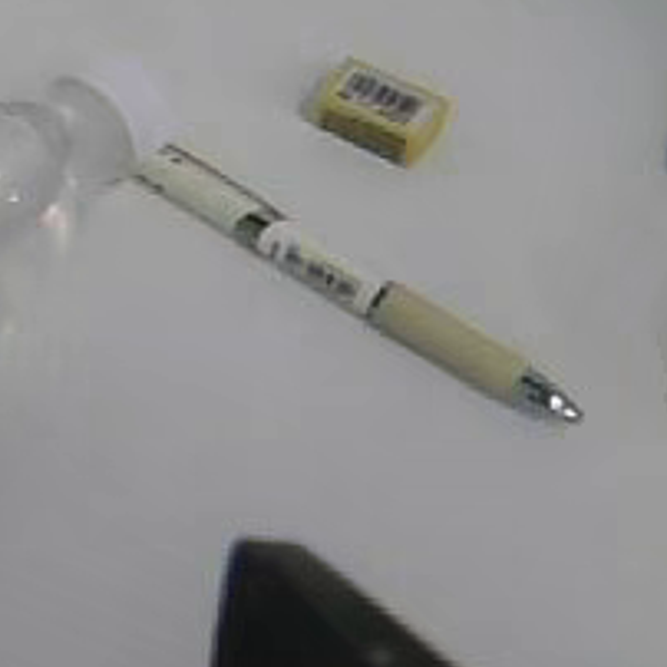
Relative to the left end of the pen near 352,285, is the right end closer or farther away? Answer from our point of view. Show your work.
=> Ends: right 579,425; left 146,158
Axis, left to right (right, down, forward): (0.81, 0.55, -0.20)
Result: closer
